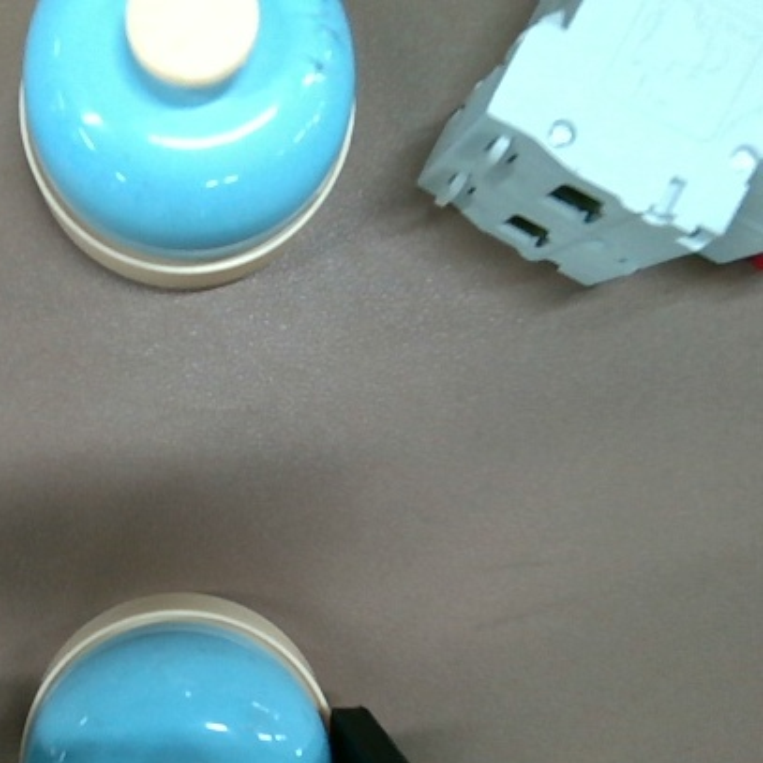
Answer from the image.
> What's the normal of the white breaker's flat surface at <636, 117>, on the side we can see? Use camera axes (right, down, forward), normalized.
[0.28, -0.08, -0.96]
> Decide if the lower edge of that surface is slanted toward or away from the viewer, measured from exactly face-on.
Toward the viewer.
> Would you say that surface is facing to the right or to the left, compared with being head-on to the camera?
To the right.
